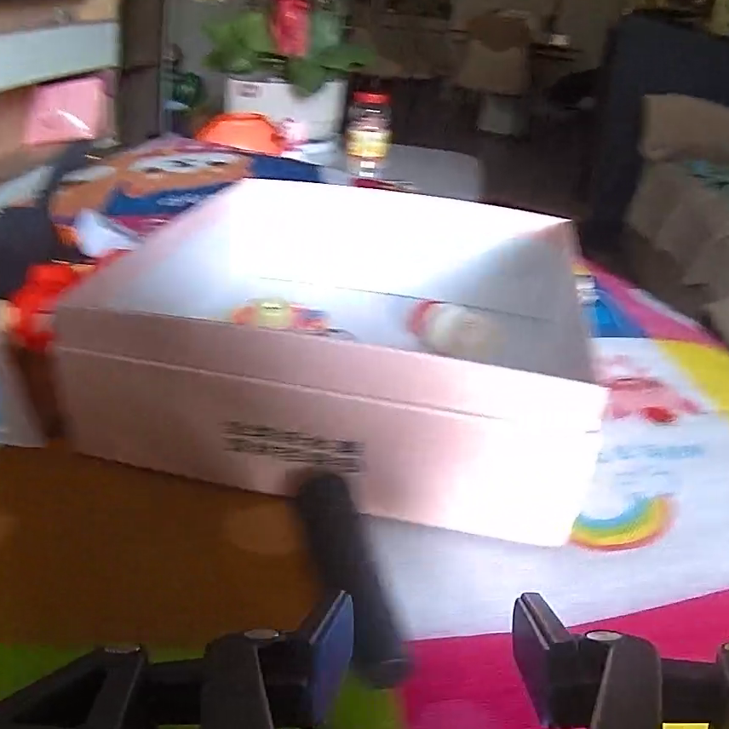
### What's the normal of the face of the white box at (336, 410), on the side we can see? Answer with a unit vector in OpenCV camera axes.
(-0.20, 0.43, -0.88)

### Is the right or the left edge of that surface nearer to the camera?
right

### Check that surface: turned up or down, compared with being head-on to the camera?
down

